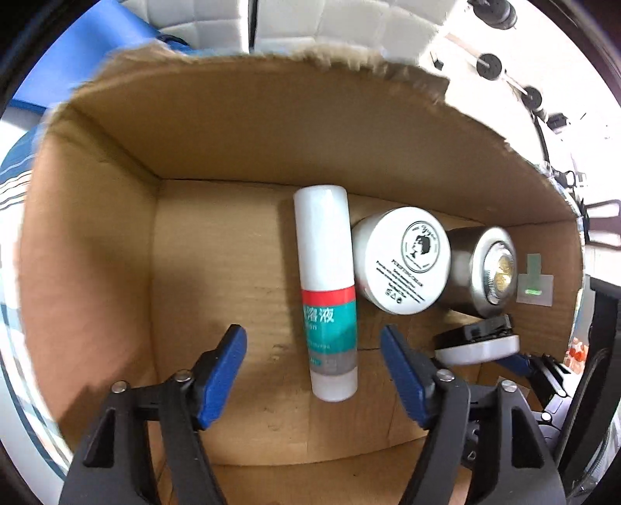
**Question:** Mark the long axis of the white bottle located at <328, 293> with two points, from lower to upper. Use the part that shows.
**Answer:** <335, 402> and <320, 185>

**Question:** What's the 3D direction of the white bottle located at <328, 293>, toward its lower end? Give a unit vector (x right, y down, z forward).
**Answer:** [0.08, 1.00, 0.05]

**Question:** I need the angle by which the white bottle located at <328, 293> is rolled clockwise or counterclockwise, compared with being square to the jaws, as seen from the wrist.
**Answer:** 5 degrees counterclockwise

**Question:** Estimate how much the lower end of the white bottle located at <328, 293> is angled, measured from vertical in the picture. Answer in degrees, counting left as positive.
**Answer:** -4

